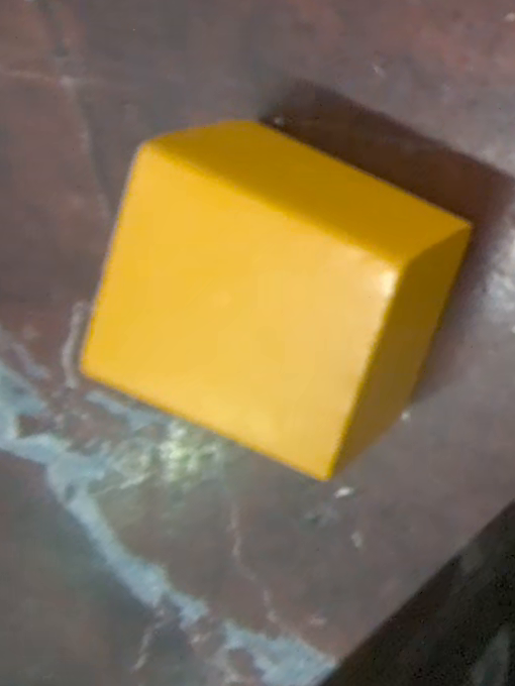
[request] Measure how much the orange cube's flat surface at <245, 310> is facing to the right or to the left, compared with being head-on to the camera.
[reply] 43 degrees to the left
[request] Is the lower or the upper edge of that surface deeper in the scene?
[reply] The lower edge
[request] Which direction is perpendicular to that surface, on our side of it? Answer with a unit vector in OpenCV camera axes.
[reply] x=-0.63, y=0.37, z=-0.69
